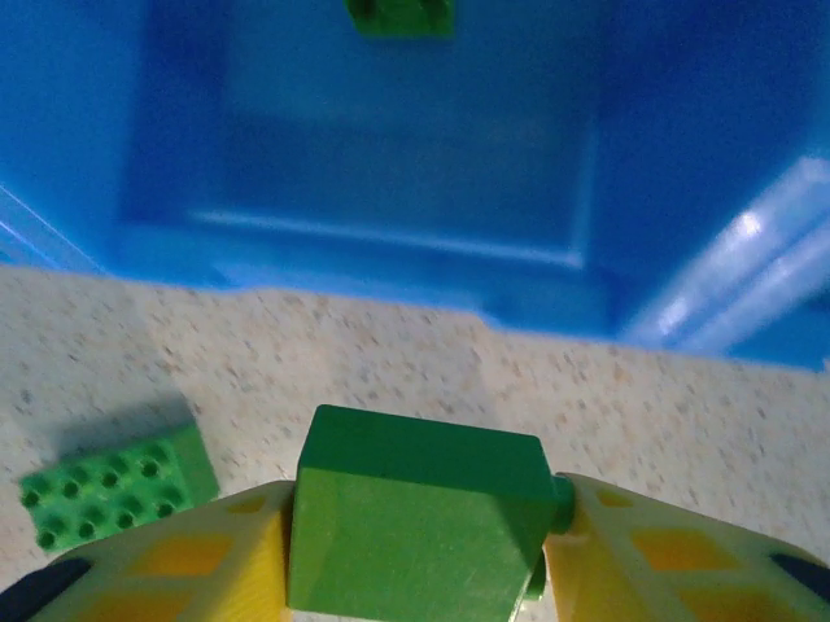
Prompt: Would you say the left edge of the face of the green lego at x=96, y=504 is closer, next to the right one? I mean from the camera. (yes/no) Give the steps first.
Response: Normal (right, down, forward): [-0.10, 0.03, -0.99]
Result: no

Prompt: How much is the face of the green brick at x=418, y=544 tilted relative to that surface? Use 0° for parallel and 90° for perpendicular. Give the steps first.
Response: Normal (right, down, forward): [-0.01, 0.37, -0.93]
Other normal: [-0.10, 0.03, -0.99]
Result: 20°

